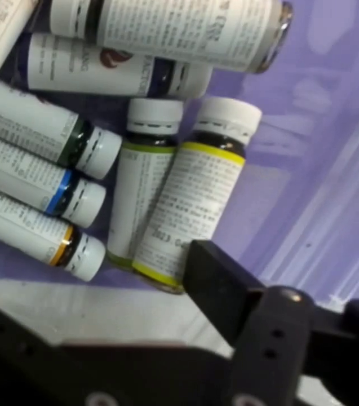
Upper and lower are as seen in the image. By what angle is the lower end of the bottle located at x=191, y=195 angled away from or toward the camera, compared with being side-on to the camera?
toward the camera by 2°
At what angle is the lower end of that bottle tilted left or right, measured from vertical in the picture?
left by 27°
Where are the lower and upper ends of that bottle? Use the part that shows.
x=148, y=282 and x=239, y=100
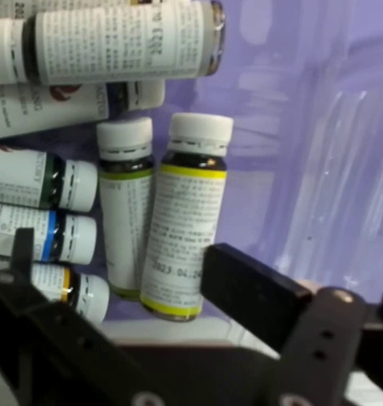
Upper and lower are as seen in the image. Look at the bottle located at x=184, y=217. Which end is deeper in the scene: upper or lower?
the lower end
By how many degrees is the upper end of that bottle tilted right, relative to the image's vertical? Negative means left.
11
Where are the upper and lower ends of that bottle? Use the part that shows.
x=203, y=114 and x=165, y=319
